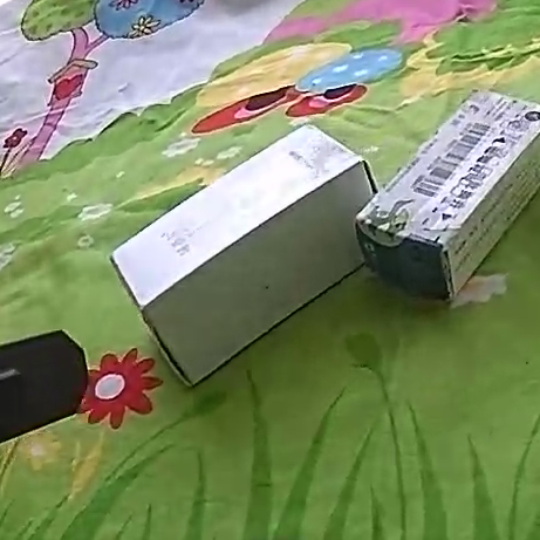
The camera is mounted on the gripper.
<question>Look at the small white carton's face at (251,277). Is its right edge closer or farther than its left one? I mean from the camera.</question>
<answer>Farther.</answer>
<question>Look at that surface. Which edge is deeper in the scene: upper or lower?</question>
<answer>The lower edge.</answer>
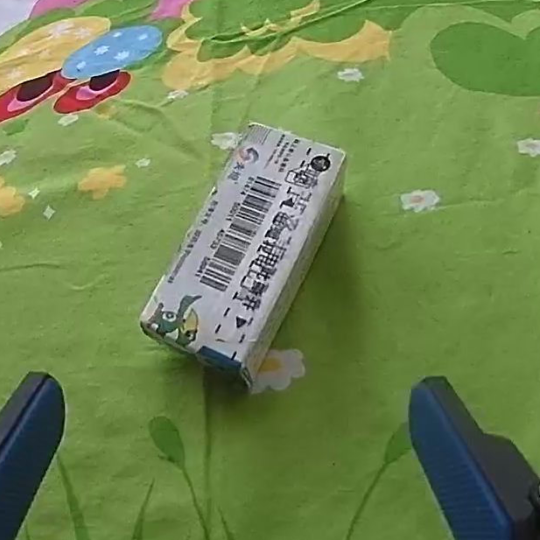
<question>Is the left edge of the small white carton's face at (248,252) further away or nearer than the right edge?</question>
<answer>Further away.</answer>
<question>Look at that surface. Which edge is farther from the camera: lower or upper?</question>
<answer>The upper edge.</answer>
